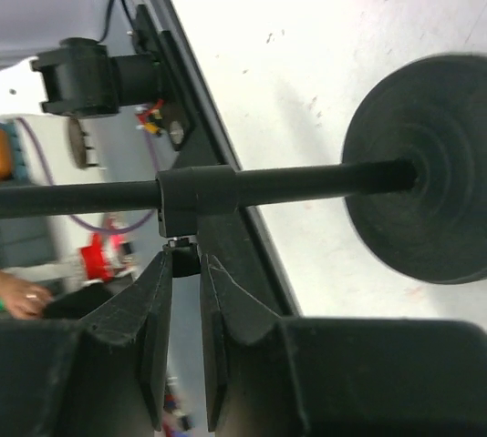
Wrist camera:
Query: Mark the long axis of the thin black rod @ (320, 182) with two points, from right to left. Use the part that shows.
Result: (416, 175) and (237, 189)
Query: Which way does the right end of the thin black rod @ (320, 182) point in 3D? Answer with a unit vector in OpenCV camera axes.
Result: (0.88, -0.10, 0.46)
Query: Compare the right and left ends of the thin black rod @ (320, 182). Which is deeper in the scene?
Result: right
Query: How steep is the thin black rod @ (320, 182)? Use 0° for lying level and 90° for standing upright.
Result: 81°
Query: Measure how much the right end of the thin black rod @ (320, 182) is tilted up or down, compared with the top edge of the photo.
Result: 5° up
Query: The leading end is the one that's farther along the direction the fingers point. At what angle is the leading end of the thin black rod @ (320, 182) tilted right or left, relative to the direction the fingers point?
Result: 72° right
